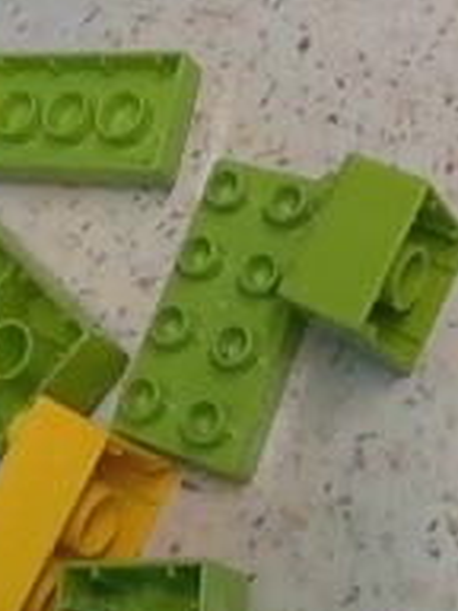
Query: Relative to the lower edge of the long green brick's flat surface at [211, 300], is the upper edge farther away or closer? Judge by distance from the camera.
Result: Farther away.
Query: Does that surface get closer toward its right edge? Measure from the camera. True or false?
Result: True.
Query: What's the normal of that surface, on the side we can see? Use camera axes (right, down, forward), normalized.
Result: (-0.42, -0.31, -0.86)
